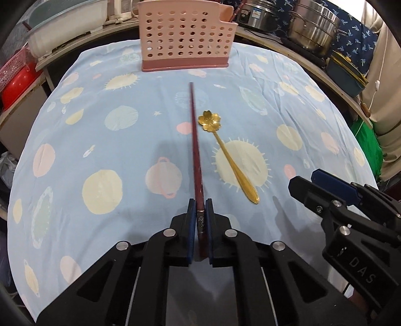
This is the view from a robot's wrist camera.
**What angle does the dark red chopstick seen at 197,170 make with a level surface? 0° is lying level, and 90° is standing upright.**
4°.

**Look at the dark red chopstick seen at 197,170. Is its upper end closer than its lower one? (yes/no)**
No.

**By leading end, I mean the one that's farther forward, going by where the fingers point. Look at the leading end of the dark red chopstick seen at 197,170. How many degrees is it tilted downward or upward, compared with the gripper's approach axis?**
40° up.

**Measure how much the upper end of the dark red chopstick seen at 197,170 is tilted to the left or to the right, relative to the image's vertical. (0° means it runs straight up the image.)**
4° left.

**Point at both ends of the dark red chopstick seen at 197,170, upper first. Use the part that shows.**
191,82 and 204,257

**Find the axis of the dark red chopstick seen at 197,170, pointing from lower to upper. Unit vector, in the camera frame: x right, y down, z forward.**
[-0.07, -0.82, 0.56]

